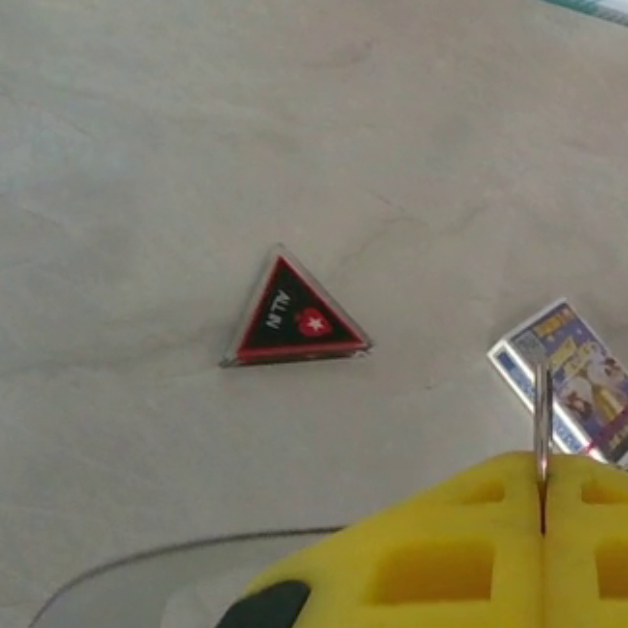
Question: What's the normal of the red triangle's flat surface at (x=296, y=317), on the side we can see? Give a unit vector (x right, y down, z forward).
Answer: (0.32, -0.52, -0.79)

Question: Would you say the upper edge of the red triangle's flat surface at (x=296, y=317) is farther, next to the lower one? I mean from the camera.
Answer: Yes

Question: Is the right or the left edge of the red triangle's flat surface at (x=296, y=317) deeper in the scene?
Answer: The right edge

